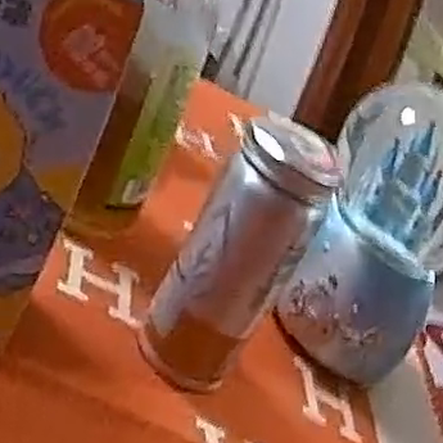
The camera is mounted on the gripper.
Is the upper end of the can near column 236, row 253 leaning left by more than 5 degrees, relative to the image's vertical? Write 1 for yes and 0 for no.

0

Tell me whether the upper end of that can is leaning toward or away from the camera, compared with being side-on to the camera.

toward the camera

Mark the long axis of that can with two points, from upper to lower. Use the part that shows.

column 295, row 121 and column 166, row 379

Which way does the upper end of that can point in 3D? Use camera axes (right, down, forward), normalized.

x=0.44, y=-0.84, z=-0.32

